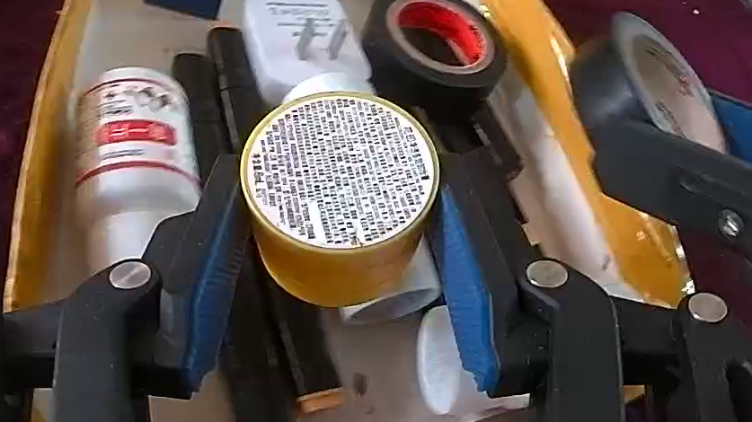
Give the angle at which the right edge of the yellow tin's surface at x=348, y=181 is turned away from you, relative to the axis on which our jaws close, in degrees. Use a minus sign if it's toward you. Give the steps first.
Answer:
Normal (right, down, forward): [0.08, -0.46, -0.88]
Line between the fingertips: [1.00, -0.01, 0.09]
Result: 1
